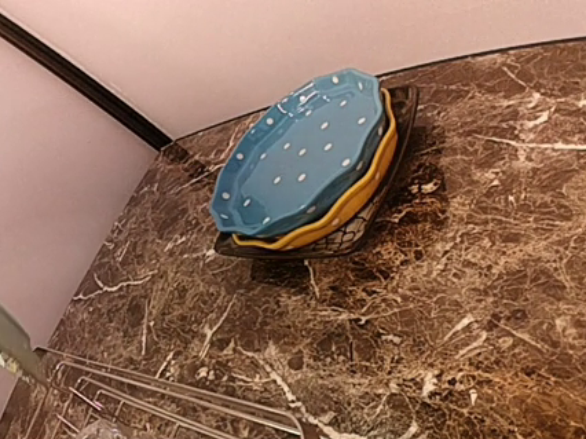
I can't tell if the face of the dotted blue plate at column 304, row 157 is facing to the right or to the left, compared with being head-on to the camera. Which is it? Left
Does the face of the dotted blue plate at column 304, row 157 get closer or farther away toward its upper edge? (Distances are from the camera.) Farther away
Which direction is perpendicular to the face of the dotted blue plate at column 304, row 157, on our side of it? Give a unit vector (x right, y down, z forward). (-0.63, -0.57, -0.52)
